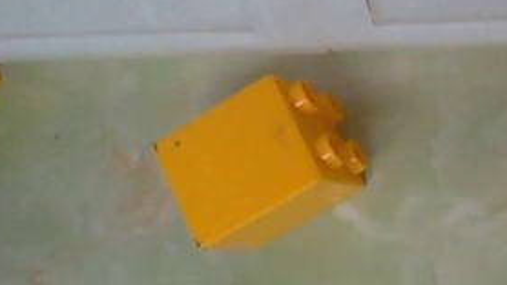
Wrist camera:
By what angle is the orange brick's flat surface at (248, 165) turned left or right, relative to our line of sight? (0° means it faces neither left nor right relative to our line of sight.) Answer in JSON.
{"direction": "left", "degrees": 29}
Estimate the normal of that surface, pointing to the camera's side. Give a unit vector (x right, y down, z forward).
x=-0.48, y=-0.12, z=-0.87
